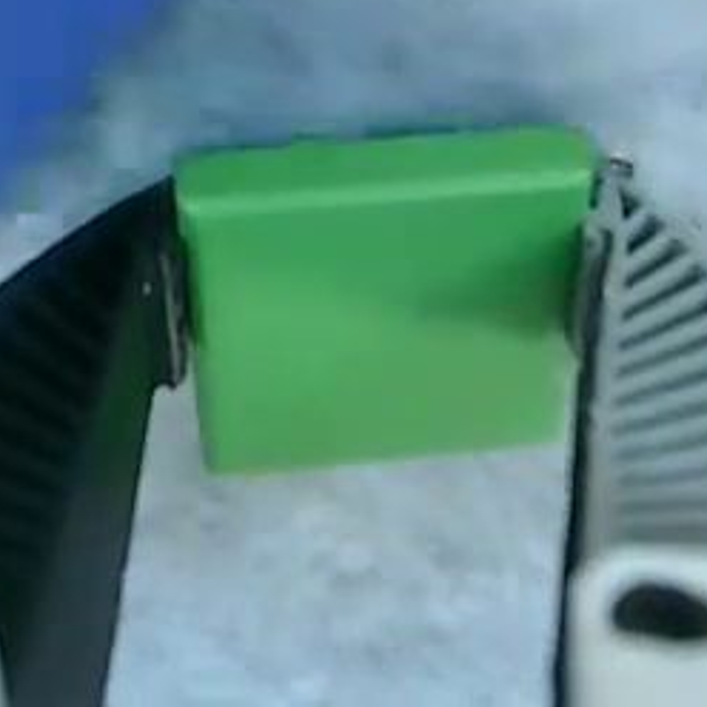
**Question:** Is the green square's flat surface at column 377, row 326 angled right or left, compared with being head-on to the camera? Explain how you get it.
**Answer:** Normal (right, down, forward): (0.10, 0.76, -0.64)
Result: Right.

